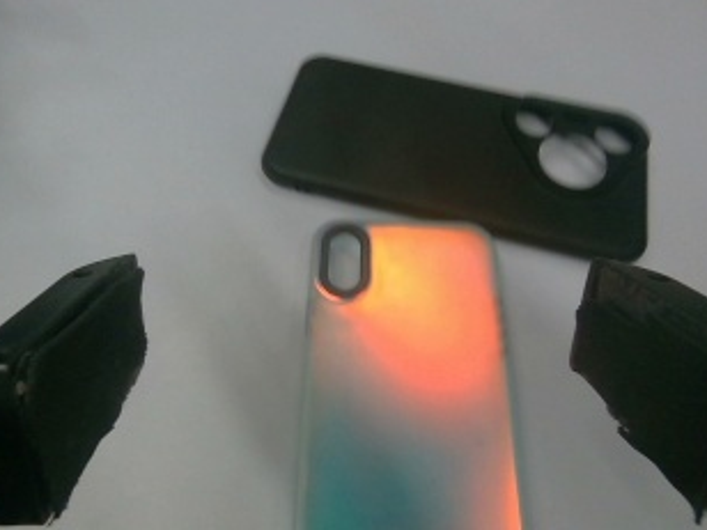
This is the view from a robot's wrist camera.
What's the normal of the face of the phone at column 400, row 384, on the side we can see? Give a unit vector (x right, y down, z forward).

x=0.04, y=-0.39, z=-0.92

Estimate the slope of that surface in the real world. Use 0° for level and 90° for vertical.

2 degrees.

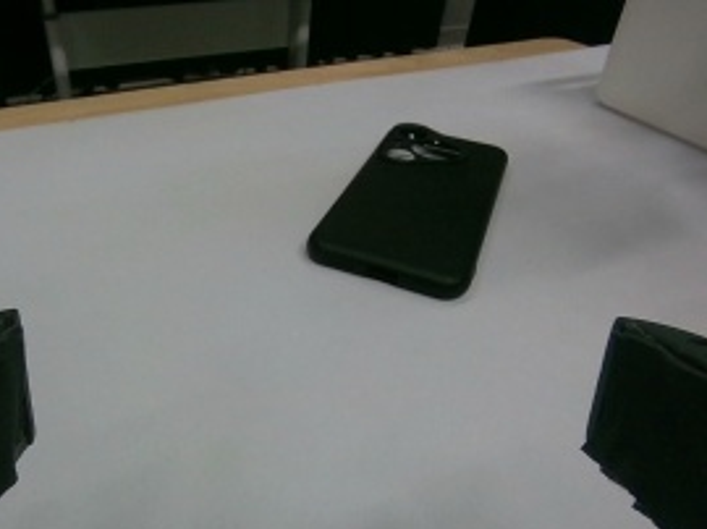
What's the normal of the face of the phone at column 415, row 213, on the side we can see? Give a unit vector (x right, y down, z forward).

x=0.15, y=-0.80, z=-0.58

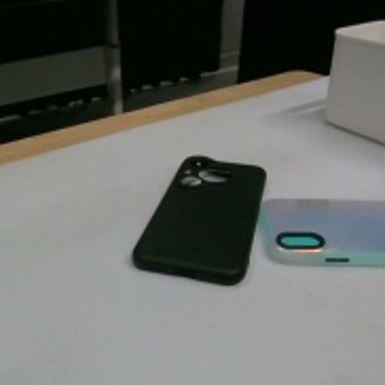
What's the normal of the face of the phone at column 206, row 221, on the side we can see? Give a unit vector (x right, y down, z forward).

x=0.05, y=-0.87, z=-0.49

